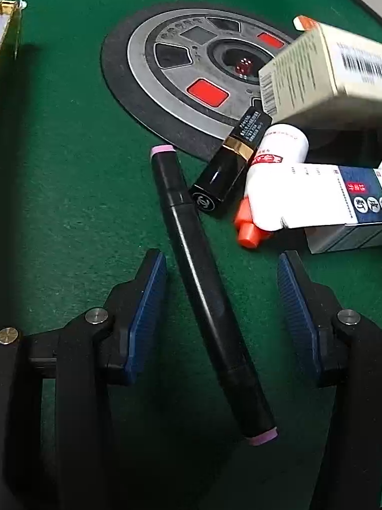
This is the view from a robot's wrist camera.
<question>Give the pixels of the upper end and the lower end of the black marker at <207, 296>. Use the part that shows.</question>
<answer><158, 146> and <263, 440></answer>
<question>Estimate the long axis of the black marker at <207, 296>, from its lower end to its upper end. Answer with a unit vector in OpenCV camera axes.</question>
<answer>[-0.30, -0.91, 0.28]</answer>
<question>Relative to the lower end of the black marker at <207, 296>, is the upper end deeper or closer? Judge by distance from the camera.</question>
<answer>Deeper.</answer>
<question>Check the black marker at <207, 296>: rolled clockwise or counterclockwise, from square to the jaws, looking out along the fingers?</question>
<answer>CCW.</answer>
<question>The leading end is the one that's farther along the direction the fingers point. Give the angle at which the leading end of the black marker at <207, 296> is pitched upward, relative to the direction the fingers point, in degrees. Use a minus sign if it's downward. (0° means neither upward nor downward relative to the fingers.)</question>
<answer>46</answer>
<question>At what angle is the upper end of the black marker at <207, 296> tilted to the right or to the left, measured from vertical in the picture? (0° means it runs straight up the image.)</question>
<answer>Left by 20 degrees.</answer>
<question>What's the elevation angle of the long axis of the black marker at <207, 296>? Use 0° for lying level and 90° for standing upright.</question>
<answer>1 degree.</answer>
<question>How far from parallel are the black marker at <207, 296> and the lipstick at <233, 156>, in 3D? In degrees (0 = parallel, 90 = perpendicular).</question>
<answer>46 degrees.</answer>
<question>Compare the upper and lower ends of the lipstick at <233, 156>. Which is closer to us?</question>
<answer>Lower.</answer>
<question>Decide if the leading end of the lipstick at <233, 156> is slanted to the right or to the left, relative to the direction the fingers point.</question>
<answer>Right.</answer>
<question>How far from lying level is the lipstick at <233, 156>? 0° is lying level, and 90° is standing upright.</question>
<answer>6 degrees.</answer>
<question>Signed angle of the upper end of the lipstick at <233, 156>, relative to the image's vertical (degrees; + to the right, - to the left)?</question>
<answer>31</answer>
